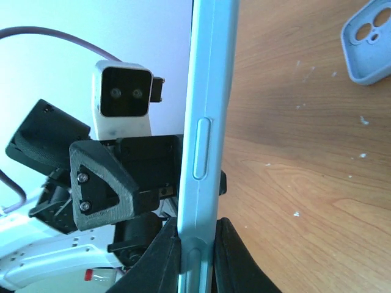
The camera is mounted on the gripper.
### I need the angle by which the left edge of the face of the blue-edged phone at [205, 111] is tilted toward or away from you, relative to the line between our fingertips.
Toward by 2 deg.

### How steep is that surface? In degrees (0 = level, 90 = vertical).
73 deg.

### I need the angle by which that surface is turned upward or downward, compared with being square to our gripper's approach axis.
Up by 21 deg.

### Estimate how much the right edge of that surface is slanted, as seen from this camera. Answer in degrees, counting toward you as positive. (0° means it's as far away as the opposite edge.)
-4

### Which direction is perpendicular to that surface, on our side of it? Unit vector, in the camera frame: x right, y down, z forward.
x=0.02, y=0.13, z=-0.99

